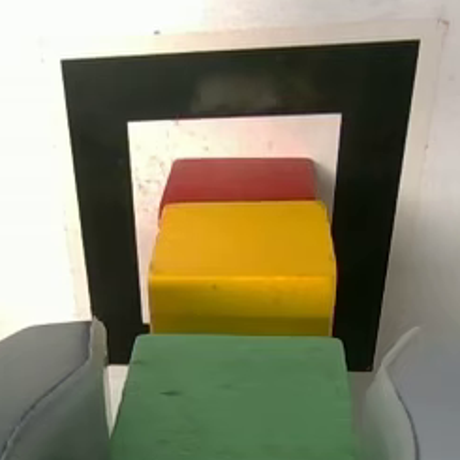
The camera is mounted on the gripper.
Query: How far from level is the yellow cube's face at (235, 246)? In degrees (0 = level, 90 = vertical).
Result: 88 deg
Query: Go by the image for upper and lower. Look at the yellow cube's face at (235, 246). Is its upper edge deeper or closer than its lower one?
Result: deeper
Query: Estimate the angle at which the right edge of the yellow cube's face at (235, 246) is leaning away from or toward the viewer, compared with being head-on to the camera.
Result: toward by 2 deg
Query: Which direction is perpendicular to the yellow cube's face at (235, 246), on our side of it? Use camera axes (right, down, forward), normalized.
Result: [-0.02, -0.90, -0.45]
